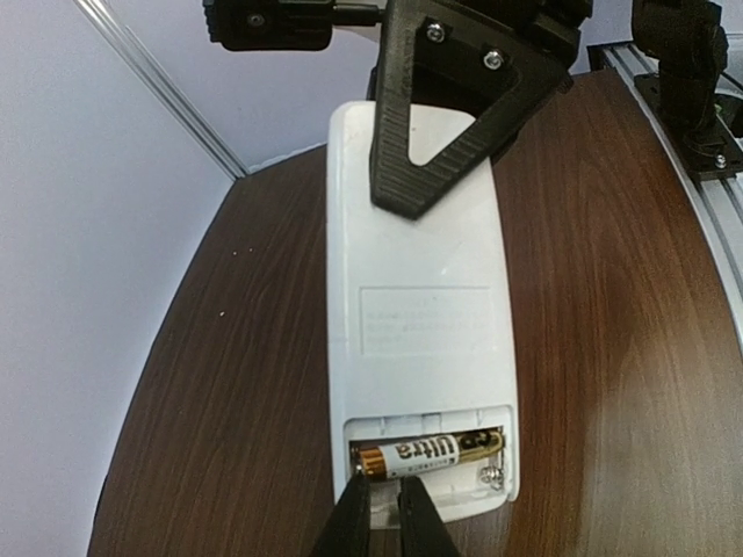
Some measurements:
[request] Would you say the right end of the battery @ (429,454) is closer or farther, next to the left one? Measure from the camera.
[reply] Farther.
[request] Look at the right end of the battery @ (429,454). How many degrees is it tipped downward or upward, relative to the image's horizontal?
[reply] 11 degrees upward.
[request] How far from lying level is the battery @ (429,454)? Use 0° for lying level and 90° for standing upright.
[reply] 40 degrees.
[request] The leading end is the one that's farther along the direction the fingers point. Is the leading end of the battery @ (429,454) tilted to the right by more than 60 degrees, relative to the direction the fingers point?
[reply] Yes.
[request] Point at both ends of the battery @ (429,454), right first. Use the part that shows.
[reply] (503,438) and (354,467)
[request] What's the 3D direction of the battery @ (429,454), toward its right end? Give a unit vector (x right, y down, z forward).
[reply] [0.95, -0.01, 0.30]
